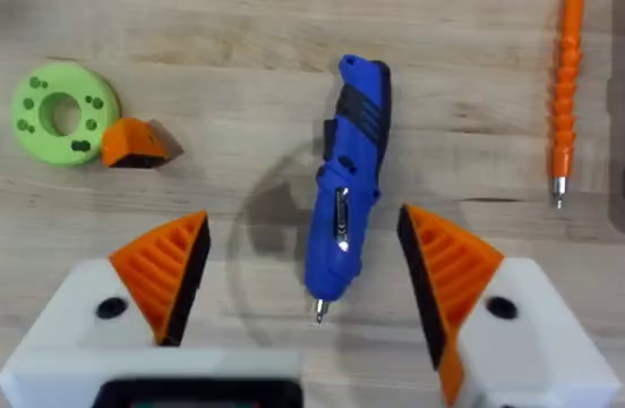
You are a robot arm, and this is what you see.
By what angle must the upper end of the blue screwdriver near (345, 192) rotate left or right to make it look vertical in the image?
Turn it 12 deg left.

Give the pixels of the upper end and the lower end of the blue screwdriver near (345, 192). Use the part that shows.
(374, 58) and (316, 323)

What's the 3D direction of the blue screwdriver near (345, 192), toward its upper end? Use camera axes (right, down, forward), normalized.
[0.21, -0.98, -0.02]

